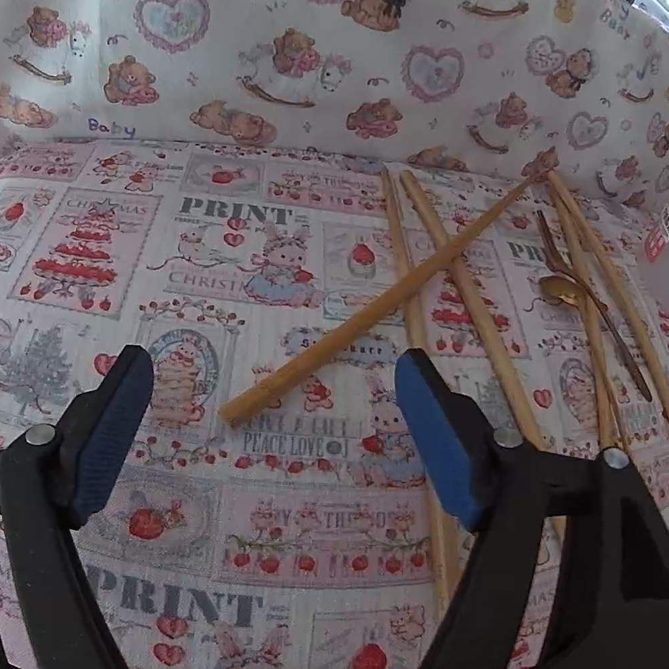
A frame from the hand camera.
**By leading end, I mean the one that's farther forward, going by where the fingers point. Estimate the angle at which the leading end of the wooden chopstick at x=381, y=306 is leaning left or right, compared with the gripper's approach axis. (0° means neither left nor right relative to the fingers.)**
right by 54 deg

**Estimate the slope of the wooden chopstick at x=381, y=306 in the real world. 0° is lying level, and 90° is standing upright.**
0 deg

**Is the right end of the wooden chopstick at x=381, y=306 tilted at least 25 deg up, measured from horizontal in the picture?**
yes

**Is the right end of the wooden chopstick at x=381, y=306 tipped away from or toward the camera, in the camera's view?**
away from the camera

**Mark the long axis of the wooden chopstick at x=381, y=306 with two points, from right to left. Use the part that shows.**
x=528, y=179 and x=222, y=420

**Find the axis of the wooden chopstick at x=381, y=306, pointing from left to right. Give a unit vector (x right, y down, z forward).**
x=0.70, y=-0.51, z=0.49

